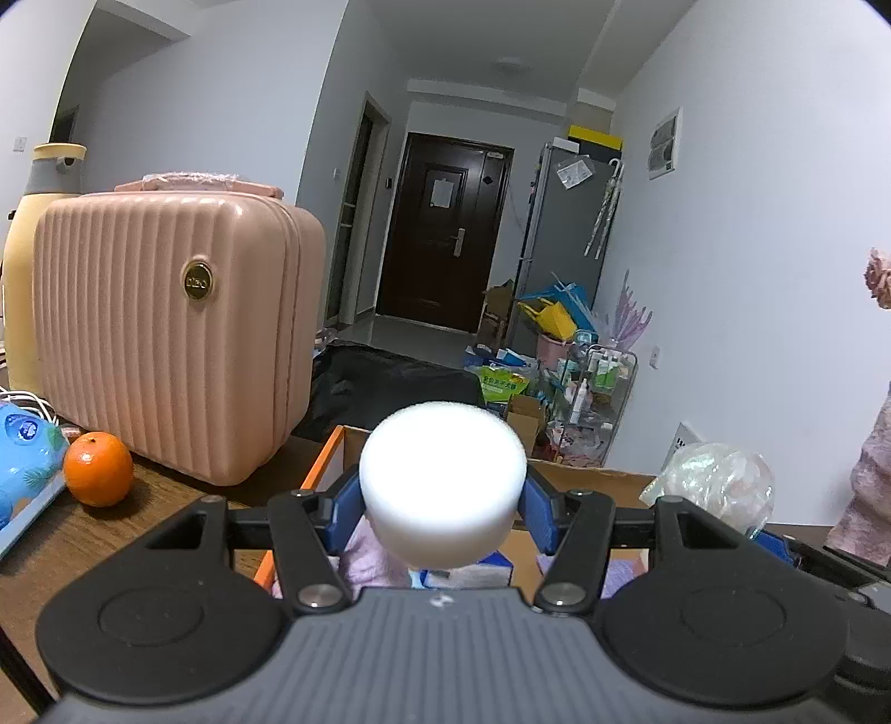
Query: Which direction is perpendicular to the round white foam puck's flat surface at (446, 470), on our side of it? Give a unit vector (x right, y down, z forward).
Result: x=0.03, y=-0.75, z=-0.66
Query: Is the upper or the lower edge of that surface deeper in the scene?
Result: The upper edge
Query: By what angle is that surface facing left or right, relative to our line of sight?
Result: Right by 2 deg
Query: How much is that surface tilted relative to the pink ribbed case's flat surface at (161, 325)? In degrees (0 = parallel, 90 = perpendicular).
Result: 64 deg
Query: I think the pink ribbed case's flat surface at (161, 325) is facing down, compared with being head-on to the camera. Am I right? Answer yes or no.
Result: Yes
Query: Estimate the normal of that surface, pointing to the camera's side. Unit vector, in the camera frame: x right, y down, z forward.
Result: x=-0.06, y=0.27, z=-0.96
